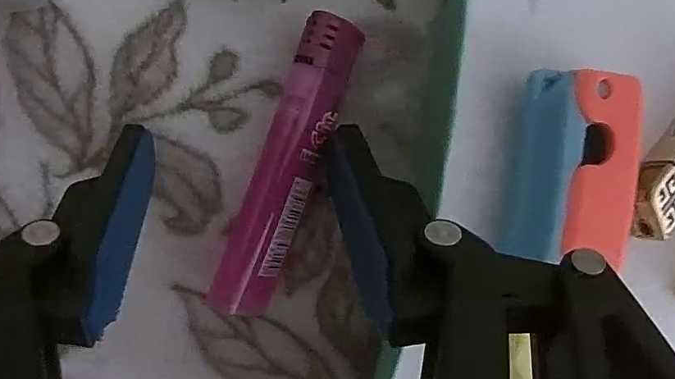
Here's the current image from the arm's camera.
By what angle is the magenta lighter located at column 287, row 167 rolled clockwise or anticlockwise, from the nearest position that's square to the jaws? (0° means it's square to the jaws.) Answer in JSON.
{"direction": "clockwise", "degrees": 22}

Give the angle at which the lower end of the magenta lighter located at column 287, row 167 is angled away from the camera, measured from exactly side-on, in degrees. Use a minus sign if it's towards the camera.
1

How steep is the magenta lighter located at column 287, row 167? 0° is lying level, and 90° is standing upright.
0°.

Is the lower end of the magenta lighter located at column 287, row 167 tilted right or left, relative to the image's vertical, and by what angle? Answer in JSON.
{"direction": "left", "degrees": 20}

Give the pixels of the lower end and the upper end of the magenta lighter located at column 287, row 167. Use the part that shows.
column 231, row 314 and column 337, row 15

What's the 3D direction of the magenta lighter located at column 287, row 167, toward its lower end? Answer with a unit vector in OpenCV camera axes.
x=-0.31, y=0.95, z=0.03

